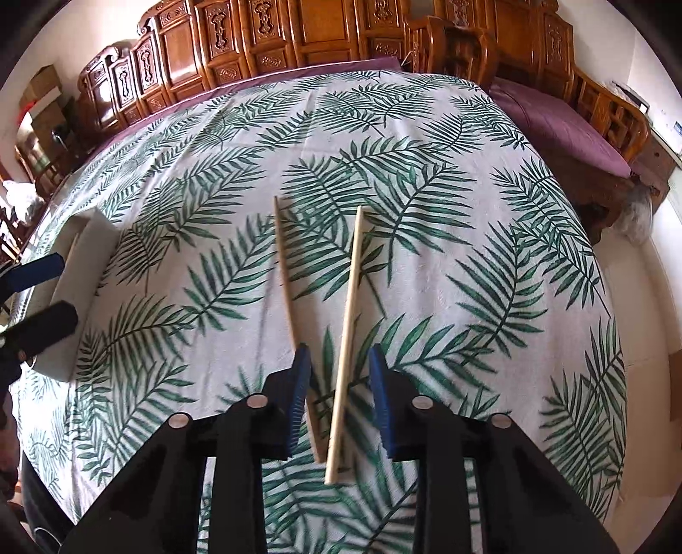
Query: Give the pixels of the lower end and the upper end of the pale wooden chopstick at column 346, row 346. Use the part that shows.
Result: column 329, row 484 and column 360, row 206
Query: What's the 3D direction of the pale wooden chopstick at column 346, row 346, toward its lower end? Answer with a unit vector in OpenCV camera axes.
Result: x=-0.11, y=0.86, z=-0.49
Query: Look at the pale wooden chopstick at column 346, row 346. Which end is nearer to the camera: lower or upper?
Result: The lower end
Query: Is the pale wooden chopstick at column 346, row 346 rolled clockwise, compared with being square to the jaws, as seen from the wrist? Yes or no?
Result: Yes
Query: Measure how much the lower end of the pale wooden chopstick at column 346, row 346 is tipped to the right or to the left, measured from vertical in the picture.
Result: 6 degrees to the left
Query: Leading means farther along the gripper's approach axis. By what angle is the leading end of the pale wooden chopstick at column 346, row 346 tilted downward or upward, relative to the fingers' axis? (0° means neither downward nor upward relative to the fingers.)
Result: 48 degrees upward
